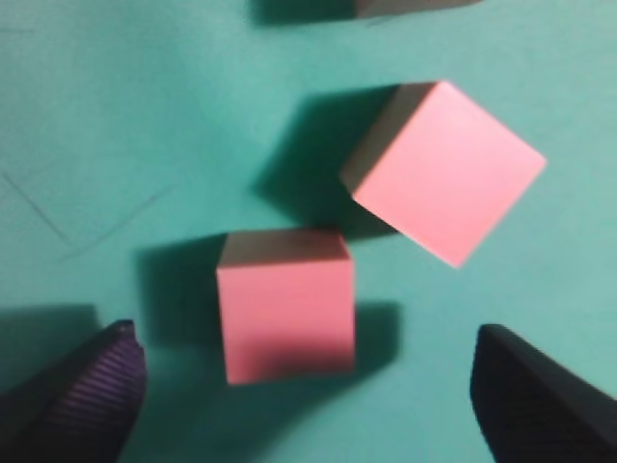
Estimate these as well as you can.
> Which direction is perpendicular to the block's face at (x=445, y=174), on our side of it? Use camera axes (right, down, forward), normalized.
[0.09, 0.32, -0.94]
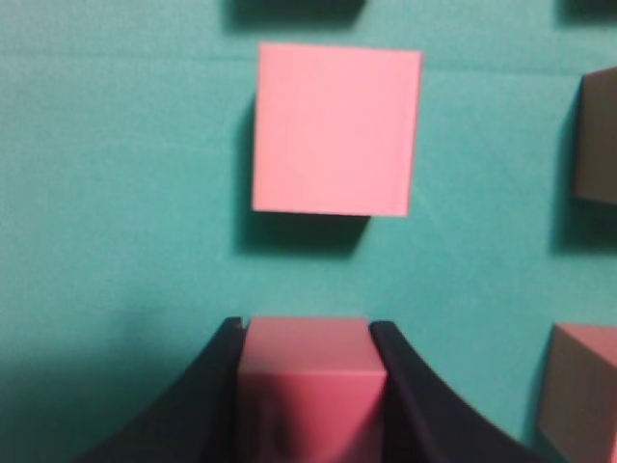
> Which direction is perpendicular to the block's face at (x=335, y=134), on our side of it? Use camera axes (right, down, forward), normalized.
[0.00, 0.19, -0.98]
